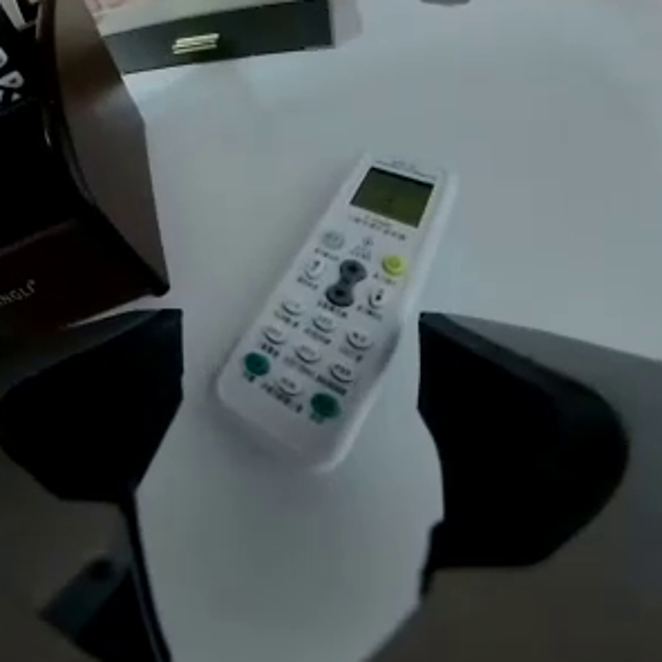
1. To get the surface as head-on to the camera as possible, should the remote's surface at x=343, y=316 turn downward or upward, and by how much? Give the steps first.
Normal (right, down, forward): (-0.03, -0.27, -0.96)
Result: Turn it downward by 18°.
